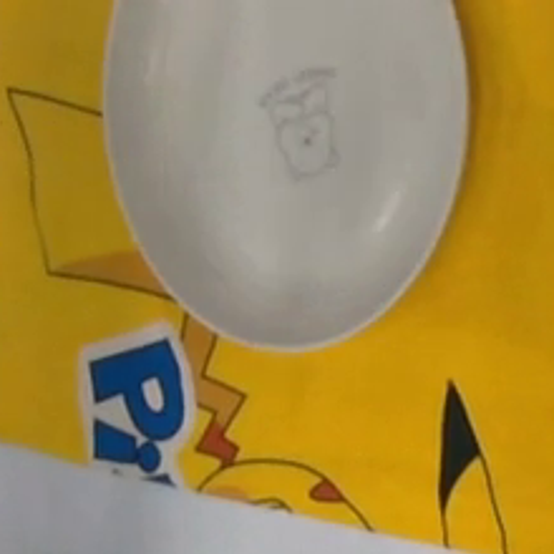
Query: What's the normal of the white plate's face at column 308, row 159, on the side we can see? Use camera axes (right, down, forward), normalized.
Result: x=-0.65, y=0.00, z=-0.76
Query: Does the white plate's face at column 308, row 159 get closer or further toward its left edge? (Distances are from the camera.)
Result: further
